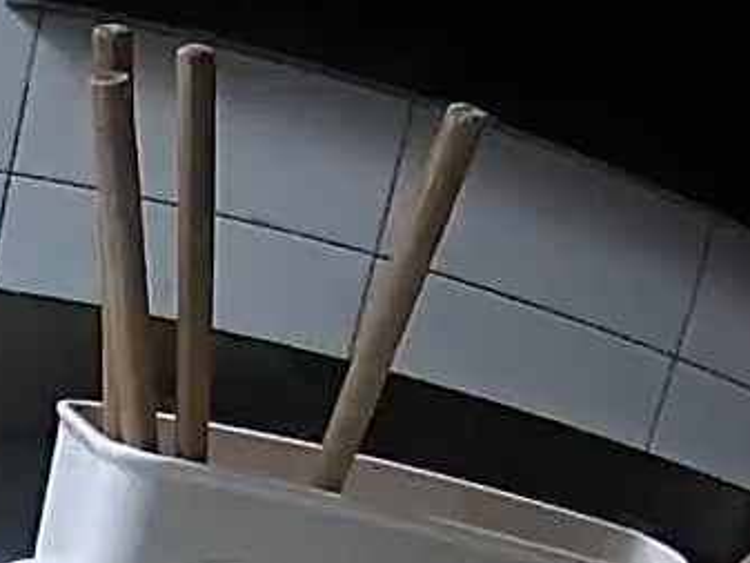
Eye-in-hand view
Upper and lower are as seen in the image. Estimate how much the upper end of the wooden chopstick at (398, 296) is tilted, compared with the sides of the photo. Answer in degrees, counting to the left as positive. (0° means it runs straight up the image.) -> -21
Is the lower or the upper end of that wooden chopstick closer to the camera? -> upper
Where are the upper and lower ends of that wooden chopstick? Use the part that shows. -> (471, 106) and (321, 488)
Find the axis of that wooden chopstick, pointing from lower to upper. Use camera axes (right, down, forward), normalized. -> x=0.34, y=-0.87, z=-0.35
